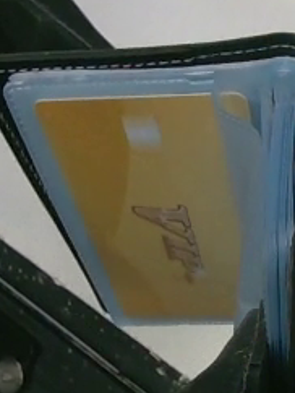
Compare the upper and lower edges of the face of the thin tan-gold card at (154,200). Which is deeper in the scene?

Lower.

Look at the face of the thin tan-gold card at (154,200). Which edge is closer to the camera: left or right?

Right.

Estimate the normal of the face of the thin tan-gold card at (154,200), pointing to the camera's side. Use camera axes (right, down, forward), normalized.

x=-0.26, y=0.69, z=-0.67

